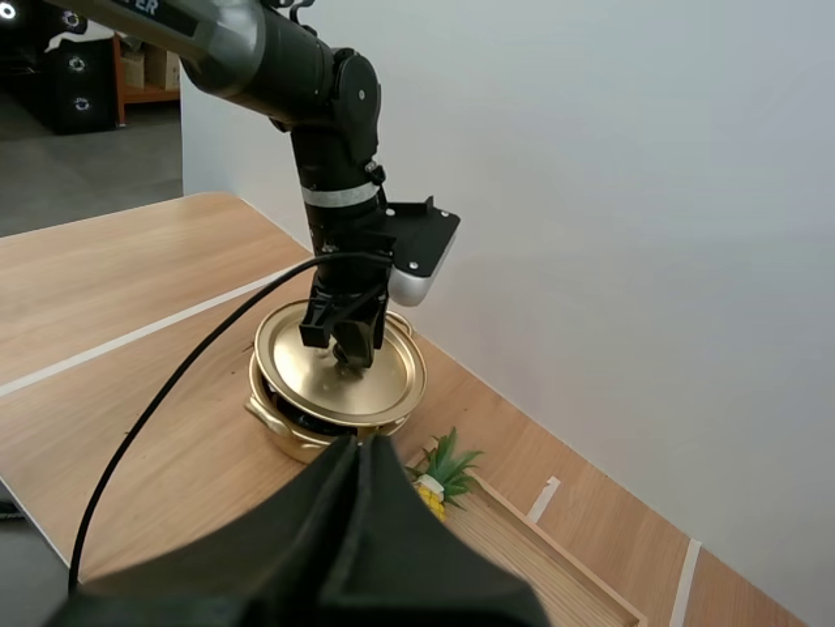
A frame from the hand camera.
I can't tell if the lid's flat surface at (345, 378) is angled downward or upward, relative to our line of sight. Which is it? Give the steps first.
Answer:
Normal (right, down, forward): [0.38, -0.73, -0.57]
Result: up
